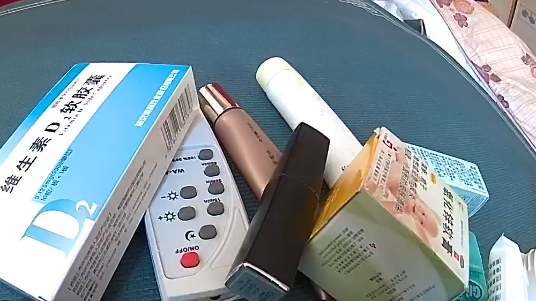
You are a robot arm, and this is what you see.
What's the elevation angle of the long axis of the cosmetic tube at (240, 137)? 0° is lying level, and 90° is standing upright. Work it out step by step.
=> Ends: upper (202, 86); lower (275, 189)
Axis, lower to upper (right, down, forward): (-0.51, -0.69, 0.51)
Up: (0.22, -0.73, -0.64)
Result: 4 deg.
